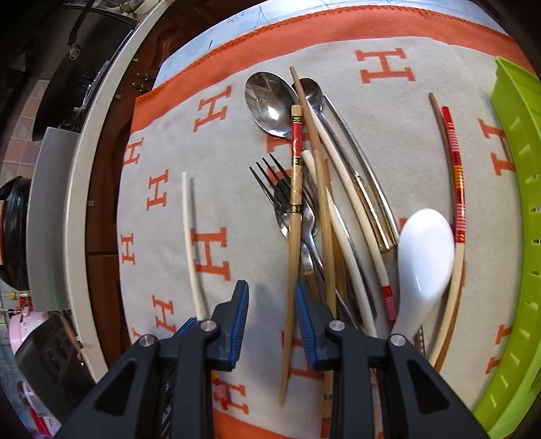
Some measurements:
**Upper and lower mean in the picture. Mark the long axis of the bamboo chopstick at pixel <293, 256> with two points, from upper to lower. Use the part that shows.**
<296, 105> and <281, 405>

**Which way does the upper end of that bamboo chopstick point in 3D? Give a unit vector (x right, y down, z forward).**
(0.03, -1.00, -0.01)

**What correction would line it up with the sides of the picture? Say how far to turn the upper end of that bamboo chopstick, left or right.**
turn it 3° left

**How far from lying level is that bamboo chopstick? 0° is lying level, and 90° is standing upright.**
5°

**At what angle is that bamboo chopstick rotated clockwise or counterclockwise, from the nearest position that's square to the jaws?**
2° clockwise

